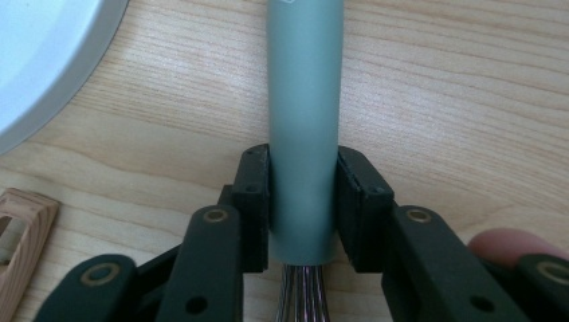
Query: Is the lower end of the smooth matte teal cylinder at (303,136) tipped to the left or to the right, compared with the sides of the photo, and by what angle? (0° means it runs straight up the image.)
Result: To the left by 1°
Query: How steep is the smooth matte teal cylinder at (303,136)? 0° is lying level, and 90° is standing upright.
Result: 4°
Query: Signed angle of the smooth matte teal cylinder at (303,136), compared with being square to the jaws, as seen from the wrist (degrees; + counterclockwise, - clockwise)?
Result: 0
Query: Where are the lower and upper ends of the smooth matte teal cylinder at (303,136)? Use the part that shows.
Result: (301,264) and (306,0)
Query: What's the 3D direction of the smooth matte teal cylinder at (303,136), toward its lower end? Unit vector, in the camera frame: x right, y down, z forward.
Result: x=-0.01, y=0.99, z=0.12
